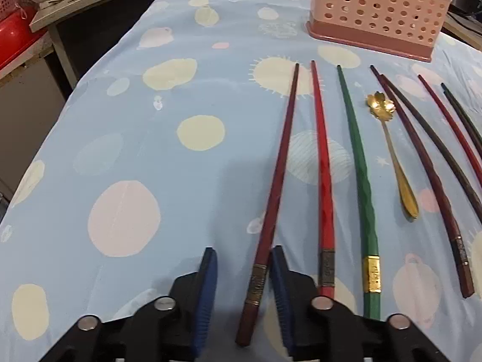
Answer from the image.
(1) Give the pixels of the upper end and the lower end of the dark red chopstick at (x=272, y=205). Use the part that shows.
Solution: (x=297, y=63) and (x=241, y=346)
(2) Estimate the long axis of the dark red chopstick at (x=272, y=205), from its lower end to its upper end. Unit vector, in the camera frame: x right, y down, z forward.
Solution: (0.23, -0.79, 0.57)
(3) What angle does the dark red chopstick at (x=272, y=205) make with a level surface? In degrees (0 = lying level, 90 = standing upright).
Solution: 0 degrees
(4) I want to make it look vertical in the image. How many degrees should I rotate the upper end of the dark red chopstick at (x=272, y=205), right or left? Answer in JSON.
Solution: {"turn": "left", "degrees": 11}
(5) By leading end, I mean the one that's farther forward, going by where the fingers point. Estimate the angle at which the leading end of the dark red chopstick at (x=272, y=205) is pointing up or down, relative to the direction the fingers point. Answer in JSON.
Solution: {"direction": "up", "degrees": 40}
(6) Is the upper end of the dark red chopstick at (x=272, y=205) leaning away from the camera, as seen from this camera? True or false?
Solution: true
